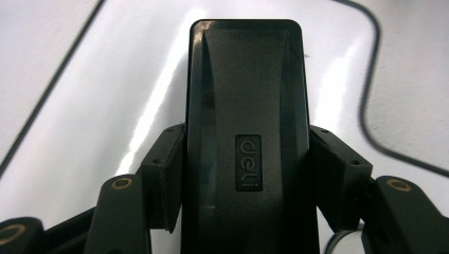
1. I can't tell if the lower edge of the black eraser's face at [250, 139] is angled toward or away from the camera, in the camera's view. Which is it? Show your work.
Normal (right, down, forward): (0.01, -0.20, -0.98)
Result: Toward
